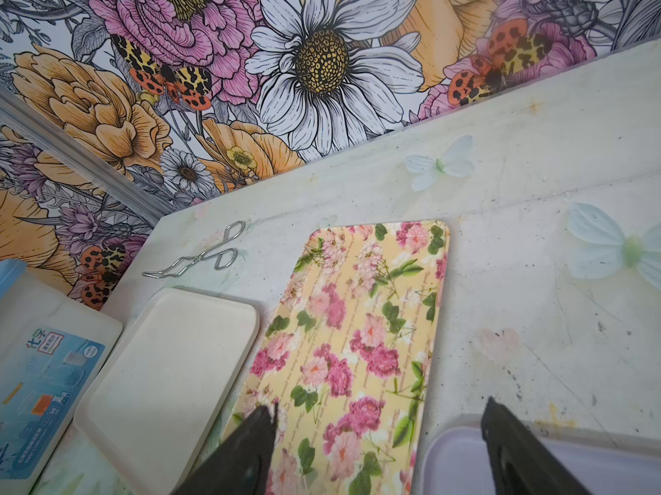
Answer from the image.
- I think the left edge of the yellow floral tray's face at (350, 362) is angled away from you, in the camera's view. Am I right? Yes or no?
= yes
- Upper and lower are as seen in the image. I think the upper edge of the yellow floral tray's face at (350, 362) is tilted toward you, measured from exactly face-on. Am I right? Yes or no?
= no
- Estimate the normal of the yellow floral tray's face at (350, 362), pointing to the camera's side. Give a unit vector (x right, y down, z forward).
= x=-0.52, y=-0.57, z=-0.64
